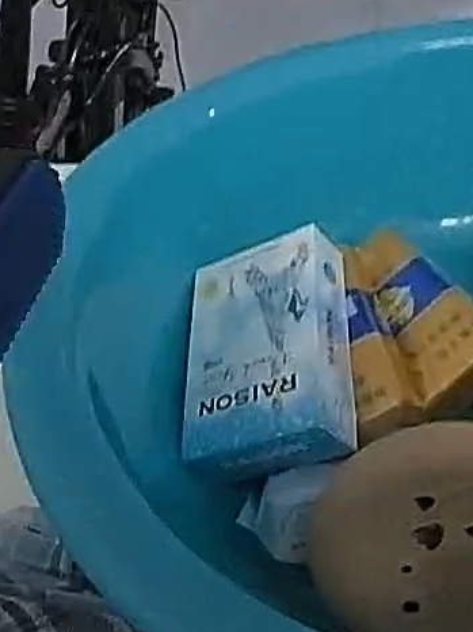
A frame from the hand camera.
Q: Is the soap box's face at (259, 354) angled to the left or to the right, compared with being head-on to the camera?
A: To the left.
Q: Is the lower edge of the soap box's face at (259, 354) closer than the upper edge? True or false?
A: True.
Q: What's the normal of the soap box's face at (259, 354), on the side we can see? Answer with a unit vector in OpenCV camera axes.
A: (-0.49, -0.54, -0.68)
